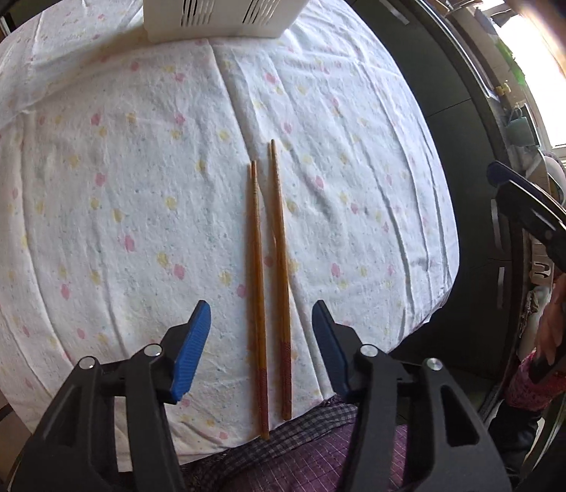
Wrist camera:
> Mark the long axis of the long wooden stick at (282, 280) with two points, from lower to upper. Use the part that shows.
(286, 420) and (273, 139)
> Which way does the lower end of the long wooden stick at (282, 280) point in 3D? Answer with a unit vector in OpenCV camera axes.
x=0.06, y=1.00, z=0.02
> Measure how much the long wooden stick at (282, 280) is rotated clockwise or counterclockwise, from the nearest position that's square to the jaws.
Counterclockwise by 4°.
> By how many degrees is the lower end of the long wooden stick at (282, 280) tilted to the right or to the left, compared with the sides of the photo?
To the right by 3°.
